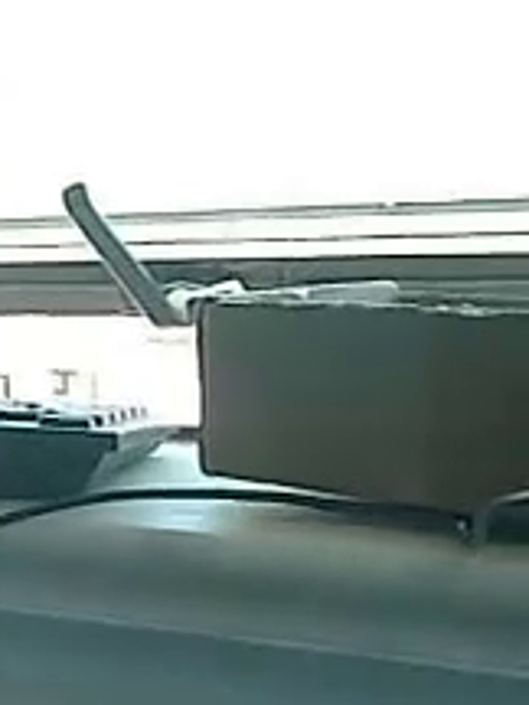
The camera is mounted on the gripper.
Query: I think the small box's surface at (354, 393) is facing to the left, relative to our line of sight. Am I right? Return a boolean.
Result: true
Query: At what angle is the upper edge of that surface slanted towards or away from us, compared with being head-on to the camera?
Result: 1° away from us
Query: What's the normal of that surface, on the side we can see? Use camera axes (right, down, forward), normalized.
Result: (-0.36, -0.04, -0.93)
